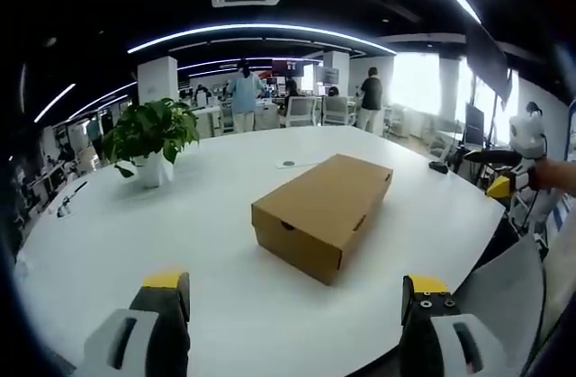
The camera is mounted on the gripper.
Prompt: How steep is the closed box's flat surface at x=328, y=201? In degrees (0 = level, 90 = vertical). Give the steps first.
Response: Normal (right, down, forward): x=-0.02, y=-0.86, z=-0.50
Up: x=-0.02, y=-0.87, z=-0.50
Result: 0°

